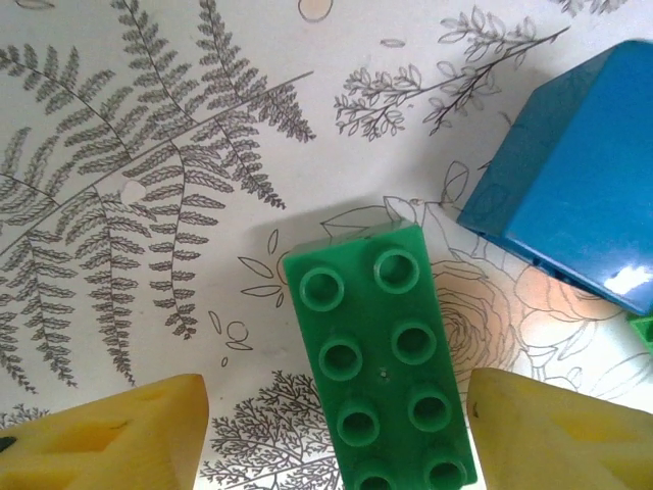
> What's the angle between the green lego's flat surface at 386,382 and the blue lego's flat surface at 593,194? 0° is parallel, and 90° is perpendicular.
2 degrees
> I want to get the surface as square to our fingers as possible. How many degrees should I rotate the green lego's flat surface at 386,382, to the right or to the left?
turn it right by 2 degrees
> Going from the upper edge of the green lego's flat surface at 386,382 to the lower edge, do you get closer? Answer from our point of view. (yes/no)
no
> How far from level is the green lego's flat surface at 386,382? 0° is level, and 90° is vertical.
1 degree
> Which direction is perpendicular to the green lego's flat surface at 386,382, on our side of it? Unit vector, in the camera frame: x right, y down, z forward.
(-0.06, 0.11, -0.99)
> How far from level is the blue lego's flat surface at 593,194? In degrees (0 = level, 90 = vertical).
1 degree
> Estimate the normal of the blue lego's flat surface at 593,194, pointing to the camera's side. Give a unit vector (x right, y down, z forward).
(-0.08, 0.13, -0.99)
